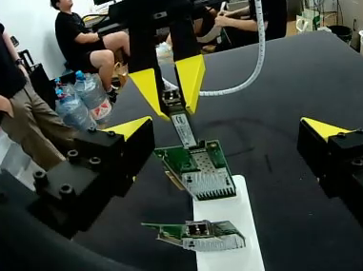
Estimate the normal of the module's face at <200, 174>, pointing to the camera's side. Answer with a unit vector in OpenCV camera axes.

(-0.02, 0.76, -0.65)

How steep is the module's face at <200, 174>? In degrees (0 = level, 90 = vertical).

89°

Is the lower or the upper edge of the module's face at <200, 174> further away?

the lower edge

